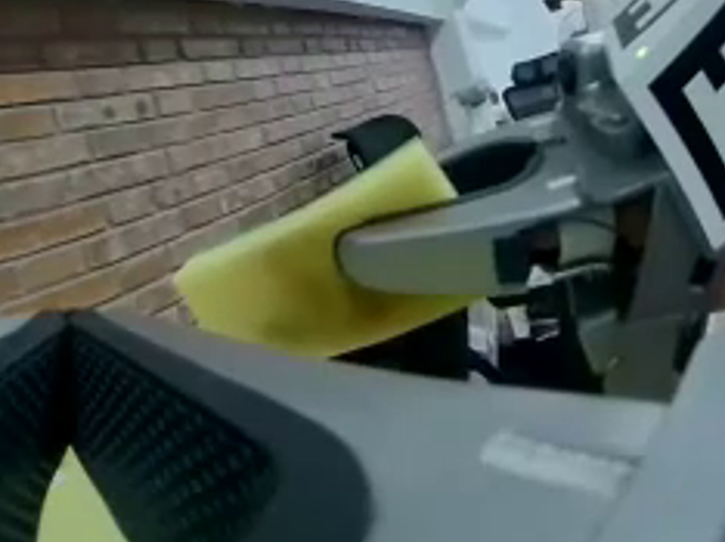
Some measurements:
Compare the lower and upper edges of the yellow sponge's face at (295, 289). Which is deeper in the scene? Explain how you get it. Normal (right, down, forward): [0.25, 0.45, -0.86]
Result: Lower.
